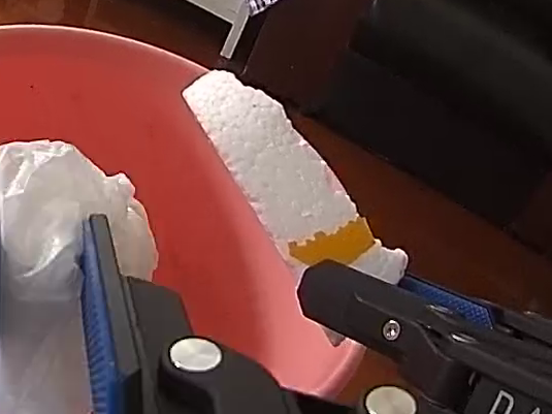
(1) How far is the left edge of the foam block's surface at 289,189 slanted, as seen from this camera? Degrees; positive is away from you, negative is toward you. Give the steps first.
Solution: Normal (right, down, forward): (0.02, -0.13, -0.99)
Result: -3
